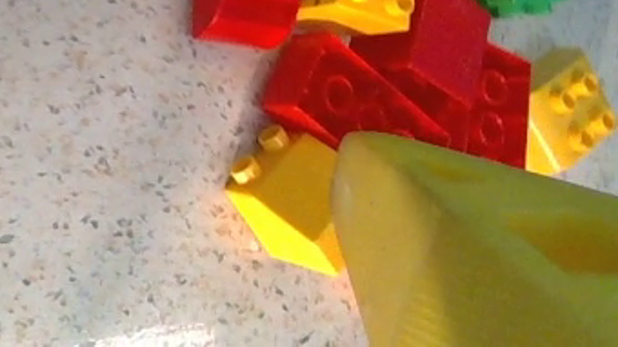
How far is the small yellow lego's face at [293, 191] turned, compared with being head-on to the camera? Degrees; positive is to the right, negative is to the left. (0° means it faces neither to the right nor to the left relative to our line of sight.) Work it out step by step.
Normal (right, down, forward): (0.03, -0.53, -0.85)
Result: 1
